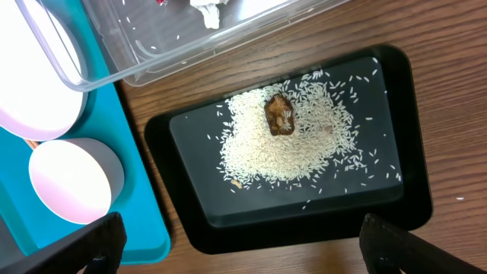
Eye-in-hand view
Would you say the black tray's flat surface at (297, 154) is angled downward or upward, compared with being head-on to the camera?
down
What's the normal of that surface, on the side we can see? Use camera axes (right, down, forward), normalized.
x=-0.20, y=0.30, z=-0.93
